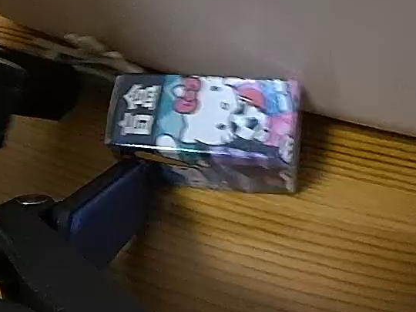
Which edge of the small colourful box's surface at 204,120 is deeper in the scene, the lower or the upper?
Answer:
The upper edge
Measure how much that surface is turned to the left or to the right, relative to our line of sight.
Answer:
13 degrees to the left
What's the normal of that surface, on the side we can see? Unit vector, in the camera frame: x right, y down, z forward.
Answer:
(-0.20, -0.43, -0.88)
